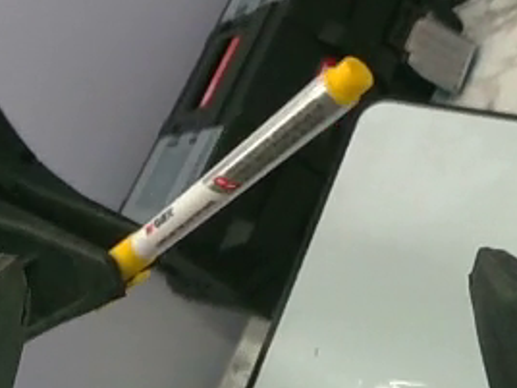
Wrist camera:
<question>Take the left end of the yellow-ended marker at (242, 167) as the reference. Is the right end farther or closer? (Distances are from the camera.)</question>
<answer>closer</answer>
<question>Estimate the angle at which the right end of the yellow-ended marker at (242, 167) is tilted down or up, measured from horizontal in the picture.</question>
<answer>39 degrees up</answer>
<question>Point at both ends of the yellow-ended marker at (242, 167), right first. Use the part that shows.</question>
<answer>(366, 67) and (116, 269)</answer>
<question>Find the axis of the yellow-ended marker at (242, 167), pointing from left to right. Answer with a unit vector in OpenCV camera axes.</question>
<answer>(0.62, -0.47, -0.63)</answer>
